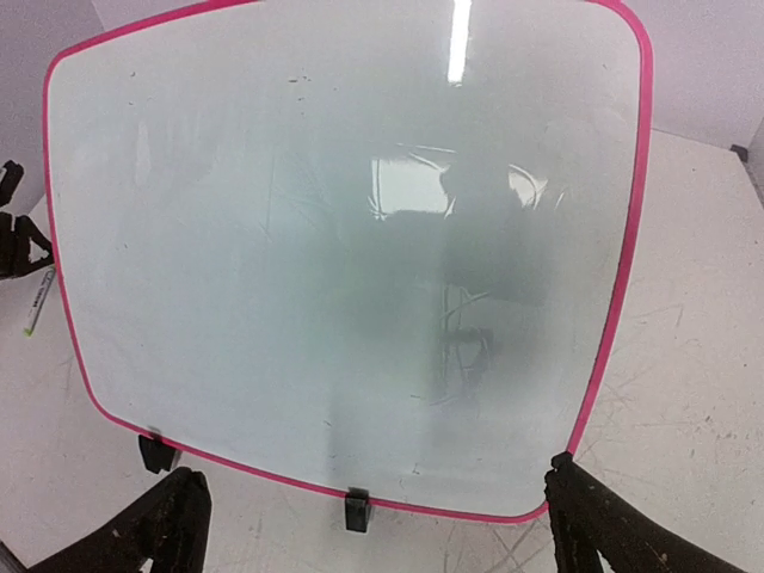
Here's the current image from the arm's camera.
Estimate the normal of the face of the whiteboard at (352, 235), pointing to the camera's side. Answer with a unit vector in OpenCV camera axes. x=-0.20, y=0.33, z=-0.92
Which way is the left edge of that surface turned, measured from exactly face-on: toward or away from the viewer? Away.
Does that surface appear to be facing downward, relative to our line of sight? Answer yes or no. Yes.
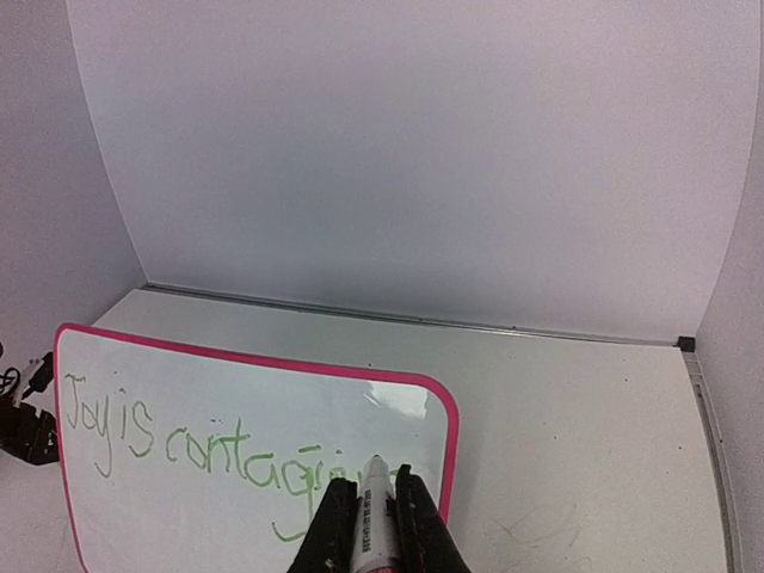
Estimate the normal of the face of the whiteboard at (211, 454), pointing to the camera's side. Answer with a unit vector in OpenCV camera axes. x=-0.23, y=-0.06, z=-0.97
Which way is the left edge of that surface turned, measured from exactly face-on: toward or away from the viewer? Away.
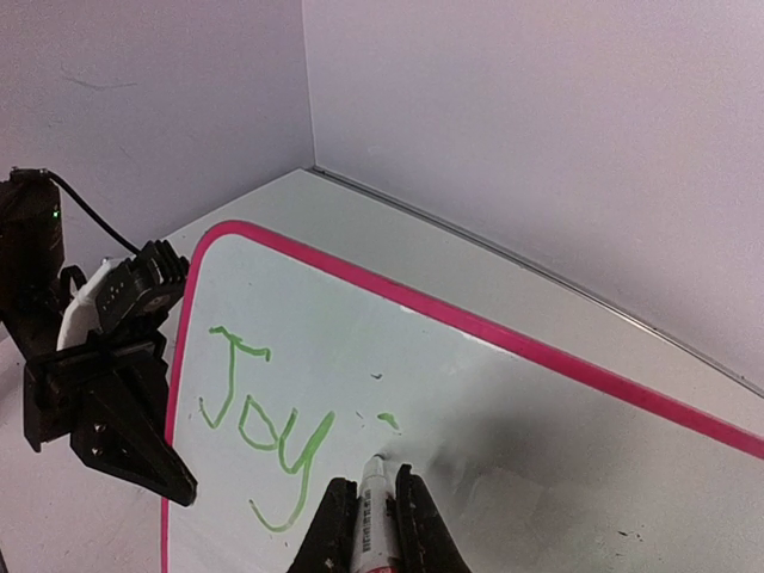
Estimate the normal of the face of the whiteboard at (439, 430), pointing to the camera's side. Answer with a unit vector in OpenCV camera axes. x=-0.37, y=0.07, z=-0.92
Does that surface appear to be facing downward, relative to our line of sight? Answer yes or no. Yes.
